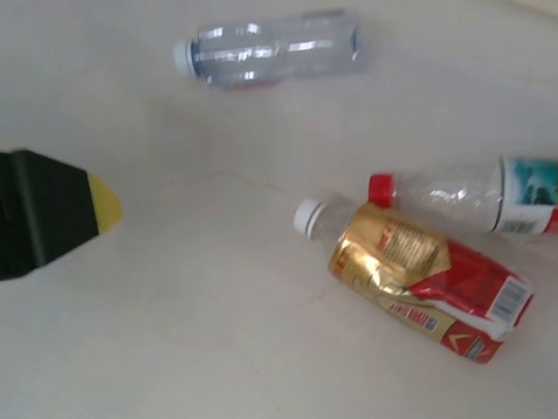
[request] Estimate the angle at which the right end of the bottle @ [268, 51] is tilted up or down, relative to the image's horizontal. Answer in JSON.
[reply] {"direction": "up", "degrees": 7}
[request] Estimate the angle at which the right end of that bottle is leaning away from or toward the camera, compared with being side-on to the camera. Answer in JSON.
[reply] {"direction": "toward", "degrees": 4}
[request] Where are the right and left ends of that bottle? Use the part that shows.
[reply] [361, 40] and [176, 64]
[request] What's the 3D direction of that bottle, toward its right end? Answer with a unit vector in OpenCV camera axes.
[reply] (0.99, -0.12, -0.08)
